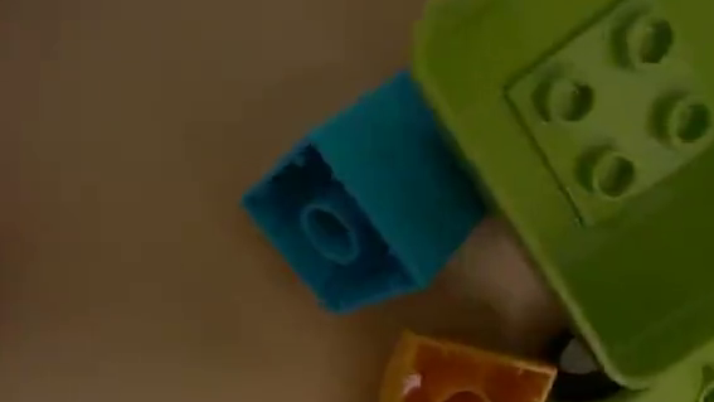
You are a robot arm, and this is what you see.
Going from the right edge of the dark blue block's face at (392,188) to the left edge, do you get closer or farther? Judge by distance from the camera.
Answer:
closer
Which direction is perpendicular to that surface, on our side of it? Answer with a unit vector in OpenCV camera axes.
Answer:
x=0.42, y=-0.28, z=-0.87
